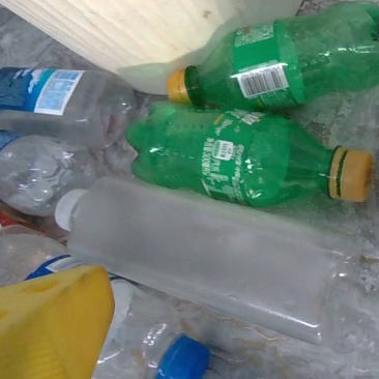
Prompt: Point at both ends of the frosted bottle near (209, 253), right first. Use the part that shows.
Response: (348, 295) and (58, 205)

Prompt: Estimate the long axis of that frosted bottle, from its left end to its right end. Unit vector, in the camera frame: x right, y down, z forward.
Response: x=0.80, y=0.22, z=-0.55

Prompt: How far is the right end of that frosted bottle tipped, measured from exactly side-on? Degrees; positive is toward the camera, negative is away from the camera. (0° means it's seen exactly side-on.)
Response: 32

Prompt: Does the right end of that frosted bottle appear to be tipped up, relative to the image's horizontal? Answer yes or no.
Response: No.

